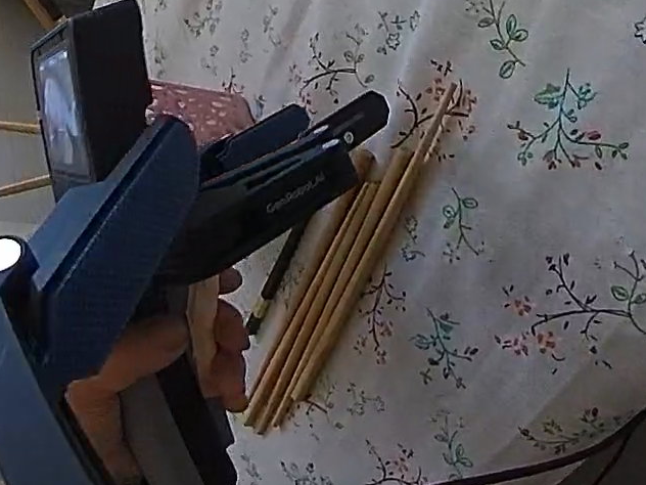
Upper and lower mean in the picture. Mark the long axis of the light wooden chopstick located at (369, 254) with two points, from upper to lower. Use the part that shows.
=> (455, 84) and (281, 419)
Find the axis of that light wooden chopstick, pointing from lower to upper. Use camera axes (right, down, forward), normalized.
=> (0.36, -0.76, -0.54)
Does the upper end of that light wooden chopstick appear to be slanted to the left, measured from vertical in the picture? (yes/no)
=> no
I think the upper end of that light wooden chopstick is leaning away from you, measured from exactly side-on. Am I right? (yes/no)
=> no
